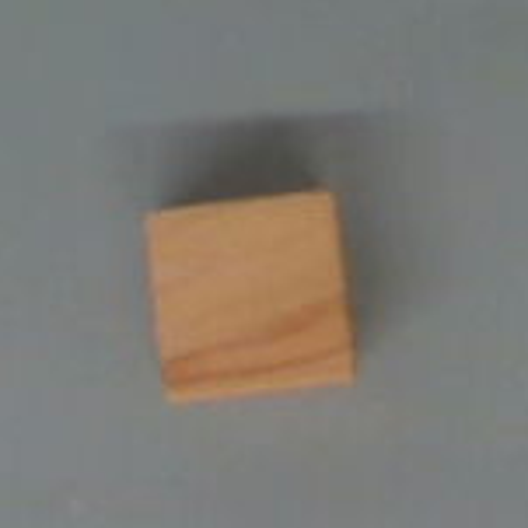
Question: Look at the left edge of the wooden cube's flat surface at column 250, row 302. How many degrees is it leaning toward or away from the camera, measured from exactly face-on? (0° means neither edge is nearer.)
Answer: 0 degrees.

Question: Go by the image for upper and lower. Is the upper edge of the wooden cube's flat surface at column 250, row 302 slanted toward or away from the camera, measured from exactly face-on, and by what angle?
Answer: 1 degree toward the camera.

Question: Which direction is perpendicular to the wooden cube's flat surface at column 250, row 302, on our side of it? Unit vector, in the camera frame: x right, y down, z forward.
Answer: [0.01, -0.01, -1.00]

